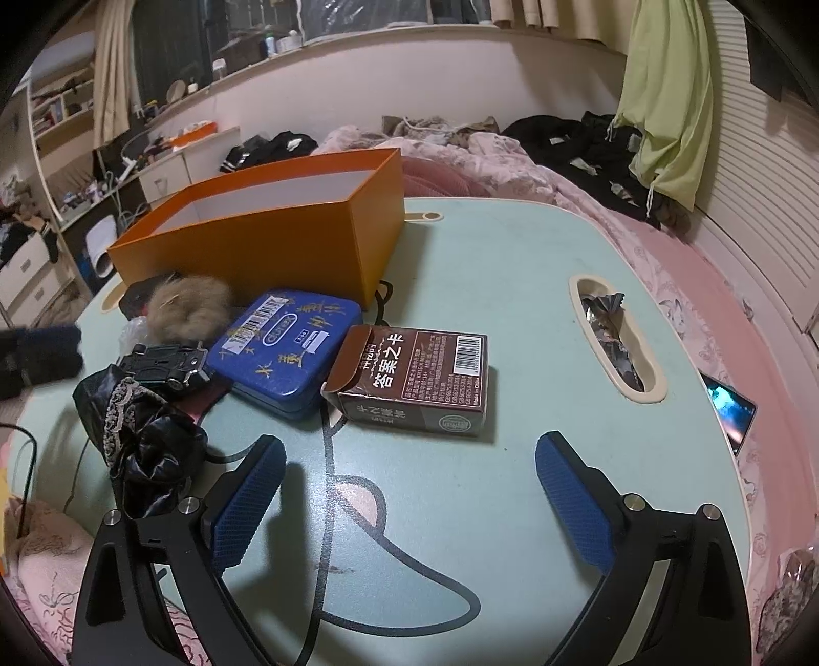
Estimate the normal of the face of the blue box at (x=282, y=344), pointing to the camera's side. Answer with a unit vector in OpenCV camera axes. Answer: (-0.06, -0.70, -0.71)
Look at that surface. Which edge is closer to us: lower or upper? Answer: lower
